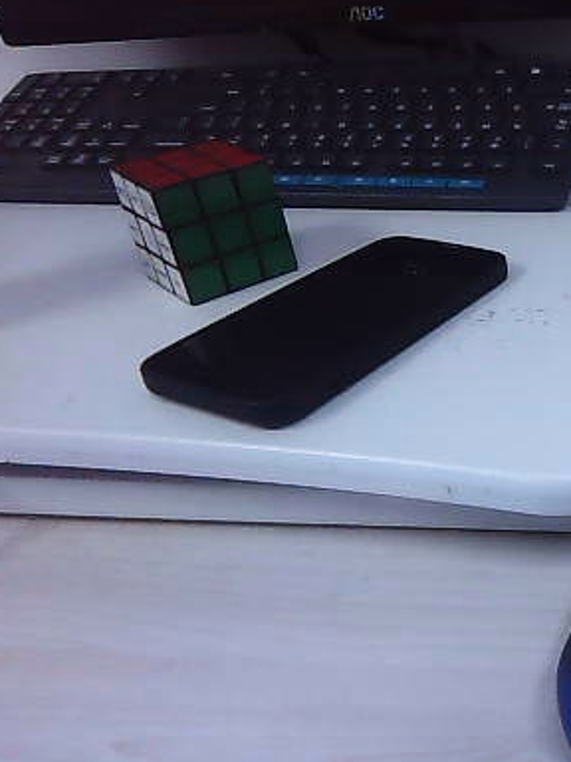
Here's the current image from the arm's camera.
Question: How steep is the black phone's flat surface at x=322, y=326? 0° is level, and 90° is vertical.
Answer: 0°.

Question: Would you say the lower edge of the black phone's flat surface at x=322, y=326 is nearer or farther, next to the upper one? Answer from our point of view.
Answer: Nearer.

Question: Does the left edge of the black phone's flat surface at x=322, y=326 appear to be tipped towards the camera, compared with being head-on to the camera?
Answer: No.

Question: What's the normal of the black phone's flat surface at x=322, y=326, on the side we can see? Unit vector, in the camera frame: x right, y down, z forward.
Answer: x=-0.22, y=-0.85, z=-0.47

